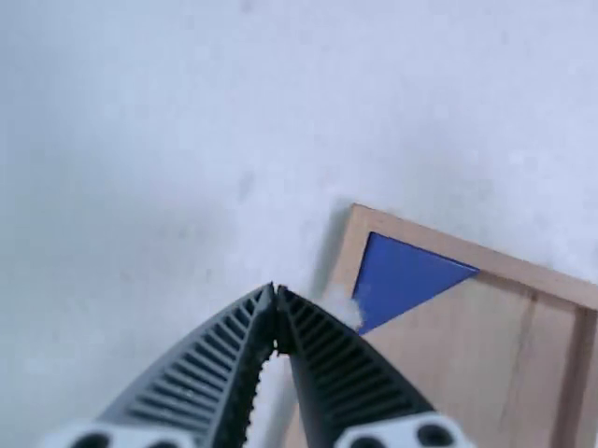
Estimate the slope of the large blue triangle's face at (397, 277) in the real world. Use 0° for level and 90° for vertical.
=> 2 deg.
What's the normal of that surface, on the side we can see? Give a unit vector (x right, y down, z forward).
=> x=0.03, y=-0.16, z=-0.99
